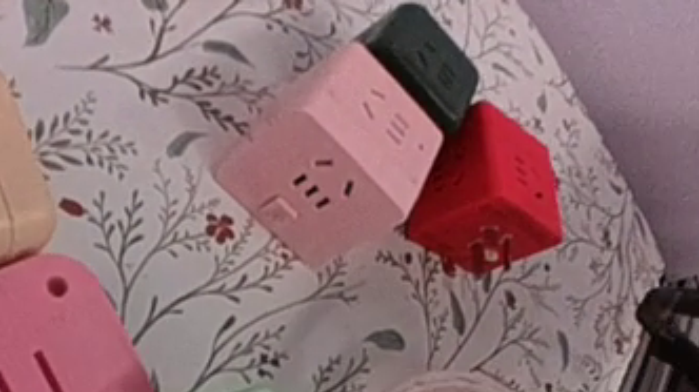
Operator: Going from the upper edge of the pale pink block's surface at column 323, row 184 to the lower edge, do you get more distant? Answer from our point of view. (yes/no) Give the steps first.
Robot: Normal (right, down, forward): x=-0.32, y=0.57, z=-0.75
Result: Yes.
